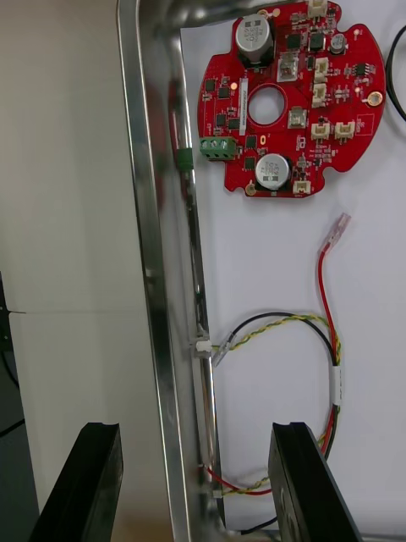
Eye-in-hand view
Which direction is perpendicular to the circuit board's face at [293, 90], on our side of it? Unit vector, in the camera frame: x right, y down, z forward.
x=-0.32, y=0.14, z=-0.94

